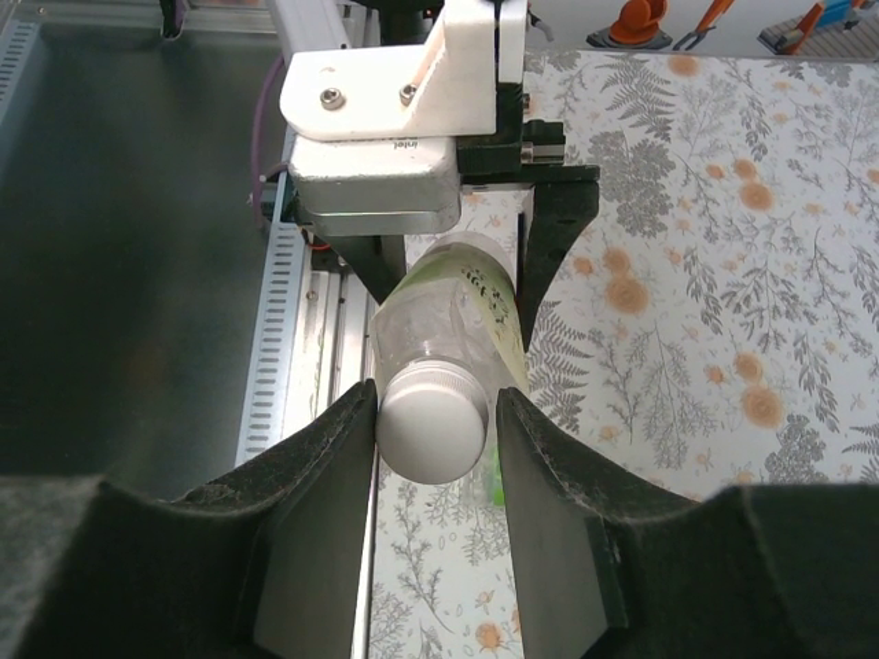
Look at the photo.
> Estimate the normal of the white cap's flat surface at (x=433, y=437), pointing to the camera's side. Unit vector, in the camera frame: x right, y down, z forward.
[0.00, 0.28, -0.96]
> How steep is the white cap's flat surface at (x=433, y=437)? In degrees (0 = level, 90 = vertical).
39 degrees.
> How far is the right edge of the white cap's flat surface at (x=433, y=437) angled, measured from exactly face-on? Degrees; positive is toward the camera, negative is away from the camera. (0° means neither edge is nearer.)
1
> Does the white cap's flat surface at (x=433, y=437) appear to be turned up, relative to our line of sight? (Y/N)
N
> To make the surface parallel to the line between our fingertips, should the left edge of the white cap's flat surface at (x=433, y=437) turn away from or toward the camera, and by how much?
Turn it away from the camera by 1 degree.
